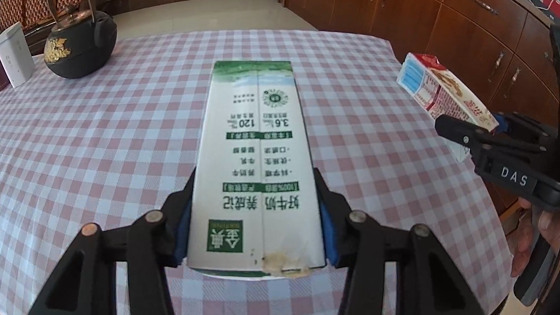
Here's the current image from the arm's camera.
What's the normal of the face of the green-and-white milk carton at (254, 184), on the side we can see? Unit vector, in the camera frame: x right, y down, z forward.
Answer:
x=0.08, y=-0.53, z=-0.84
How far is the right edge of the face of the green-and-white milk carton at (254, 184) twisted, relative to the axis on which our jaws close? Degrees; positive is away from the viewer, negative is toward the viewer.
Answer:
-1
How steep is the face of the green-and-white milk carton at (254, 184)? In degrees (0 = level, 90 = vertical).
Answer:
5°
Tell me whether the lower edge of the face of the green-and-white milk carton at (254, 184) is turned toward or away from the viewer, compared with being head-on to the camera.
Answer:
toward
